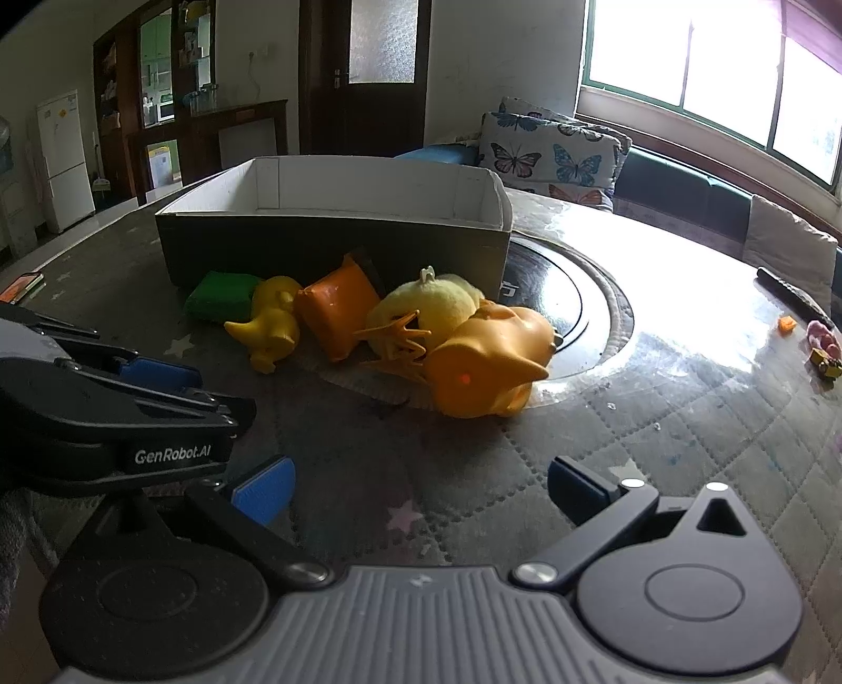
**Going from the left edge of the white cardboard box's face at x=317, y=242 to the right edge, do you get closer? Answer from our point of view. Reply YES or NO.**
YES

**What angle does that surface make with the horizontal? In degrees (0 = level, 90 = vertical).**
87°

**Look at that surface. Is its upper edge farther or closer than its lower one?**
Closer

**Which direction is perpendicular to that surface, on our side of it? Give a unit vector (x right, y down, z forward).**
(-0.09, 0.65, -0.76)

